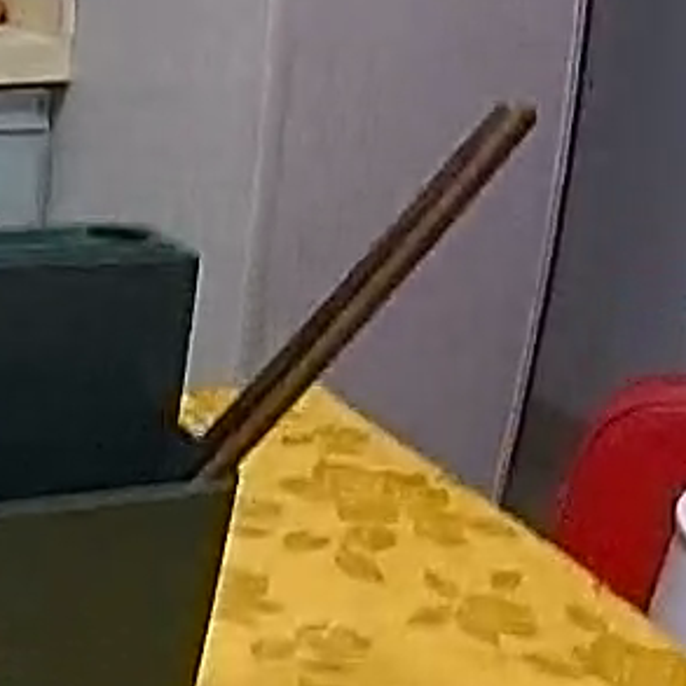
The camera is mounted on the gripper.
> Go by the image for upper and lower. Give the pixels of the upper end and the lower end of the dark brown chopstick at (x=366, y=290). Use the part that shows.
(x=526, y=102) and (x=197, y=473)
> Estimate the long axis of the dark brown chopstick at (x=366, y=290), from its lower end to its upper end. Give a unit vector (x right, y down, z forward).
x=0.69, y=-0.72, z=-0.04
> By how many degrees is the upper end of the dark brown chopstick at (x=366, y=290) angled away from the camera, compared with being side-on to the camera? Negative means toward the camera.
0
